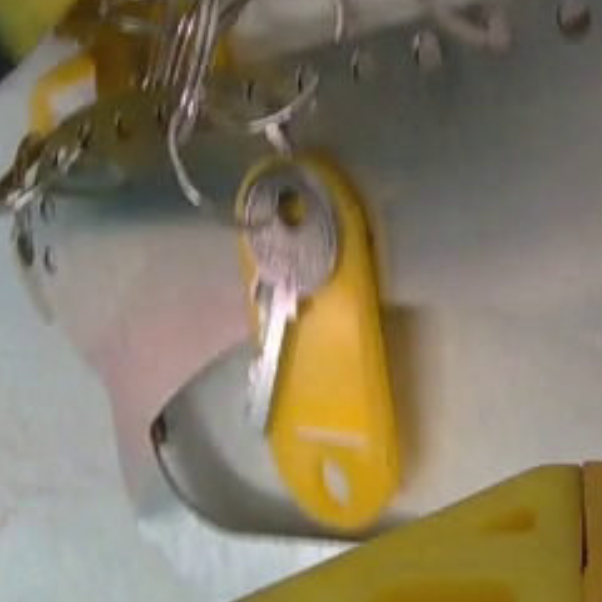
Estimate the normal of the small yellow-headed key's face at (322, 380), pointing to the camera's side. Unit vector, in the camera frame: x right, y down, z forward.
[-0.68, 0.26, -0.68]

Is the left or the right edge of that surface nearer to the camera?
right

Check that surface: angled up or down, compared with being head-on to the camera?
down

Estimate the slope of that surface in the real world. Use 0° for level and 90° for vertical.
8 deg

